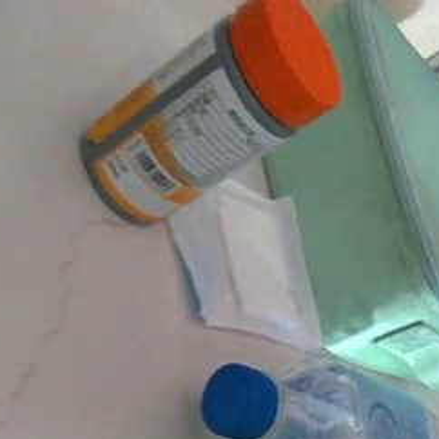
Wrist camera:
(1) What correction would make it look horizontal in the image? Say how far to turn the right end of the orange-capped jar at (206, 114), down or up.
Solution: turn it down by 33°
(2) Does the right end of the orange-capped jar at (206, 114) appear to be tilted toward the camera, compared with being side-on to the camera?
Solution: yep
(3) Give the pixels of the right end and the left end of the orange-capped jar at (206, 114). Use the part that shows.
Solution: (324, 38) and (94, 187)
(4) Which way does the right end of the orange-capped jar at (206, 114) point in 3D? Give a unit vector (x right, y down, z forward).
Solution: (0.77, -0.41, -0.49)
